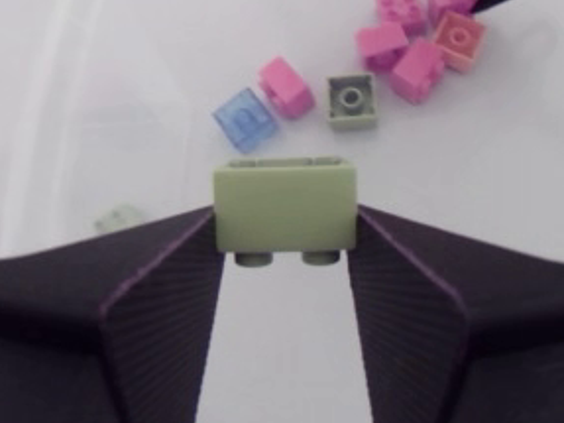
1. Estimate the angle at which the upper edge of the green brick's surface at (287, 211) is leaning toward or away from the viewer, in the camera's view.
13 degrees toward
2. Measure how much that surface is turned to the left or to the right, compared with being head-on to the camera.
2 degrees left
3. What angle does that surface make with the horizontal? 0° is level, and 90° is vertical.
25 degrees
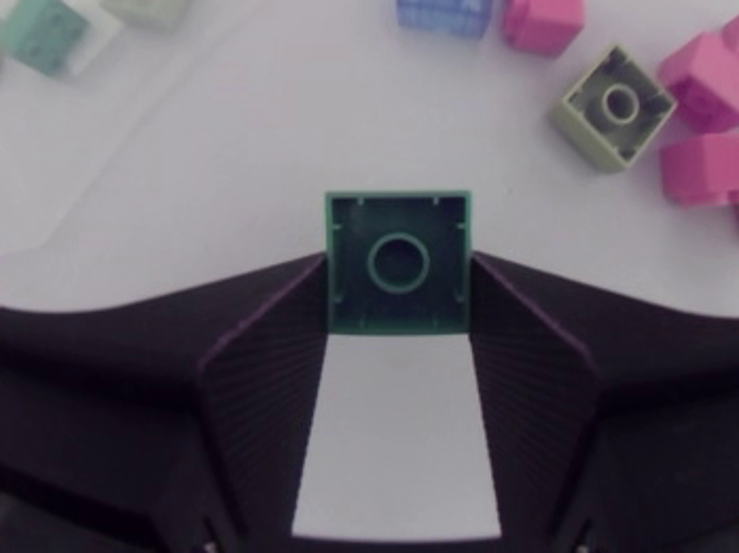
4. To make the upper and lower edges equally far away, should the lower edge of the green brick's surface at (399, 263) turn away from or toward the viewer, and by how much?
turn it 7 degrees toward the viewer
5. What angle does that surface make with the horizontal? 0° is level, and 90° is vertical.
2 degrees
